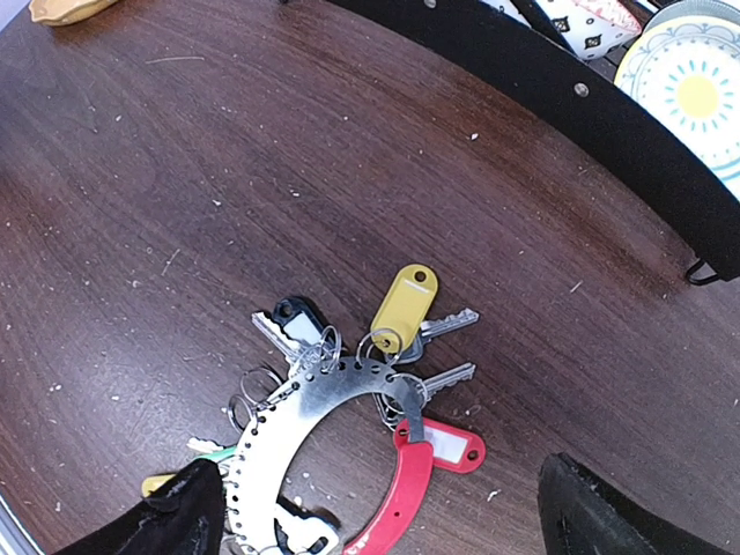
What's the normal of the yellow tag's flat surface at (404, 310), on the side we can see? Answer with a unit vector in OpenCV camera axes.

[-0.06, -0.29, -0.96]

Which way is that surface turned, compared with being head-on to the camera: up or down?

up

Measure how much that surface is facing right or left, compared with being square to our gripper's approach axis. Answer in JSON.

{"direction": "left", "degrees": 2}

